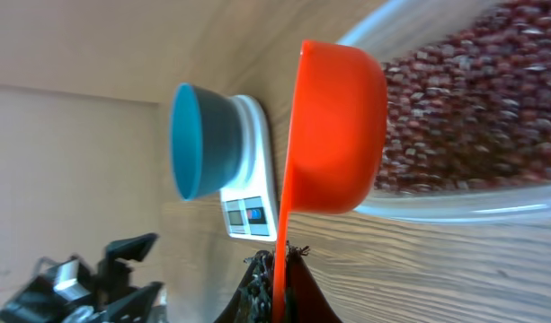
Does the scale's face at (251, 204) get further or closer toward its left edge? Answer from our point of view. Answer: Further
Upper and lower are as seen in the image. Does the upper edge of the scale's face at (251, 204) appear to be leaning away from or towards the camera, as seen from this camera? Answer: Towards the camera
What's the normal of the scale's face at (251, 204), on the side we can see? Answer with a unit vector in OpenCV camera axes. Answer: [-0.83, 0.12, -0.54]
